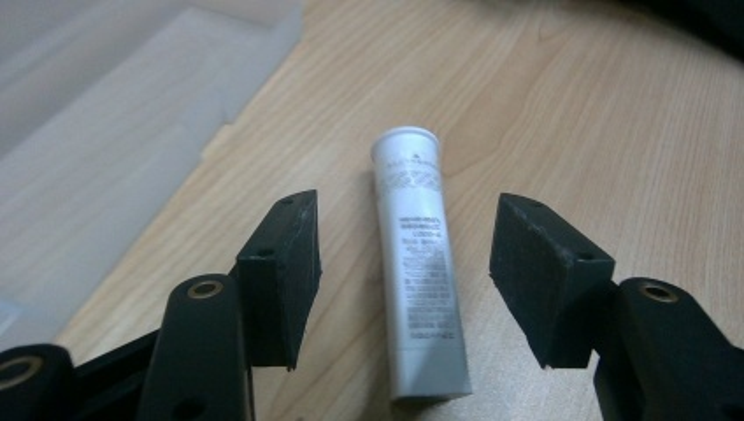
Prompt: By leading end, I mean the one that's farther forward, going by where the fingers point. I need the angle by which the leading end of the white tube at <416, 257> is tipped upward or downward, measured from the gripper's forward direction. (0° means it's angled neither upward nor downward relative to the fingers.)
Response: upward by 44 degrees

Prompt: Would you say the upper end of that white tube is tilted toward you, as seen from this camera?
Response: no

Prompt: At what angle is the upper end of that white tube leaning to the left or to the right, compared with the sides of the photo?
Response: to the left by 6 degrees

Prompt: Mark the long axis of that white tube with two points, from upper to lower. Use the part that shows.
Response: <402, 127> and <431, 398>

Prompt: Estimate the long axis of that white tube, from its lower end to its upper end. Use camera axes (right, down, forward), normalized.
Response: (-0.05, -0.88, 0.48)

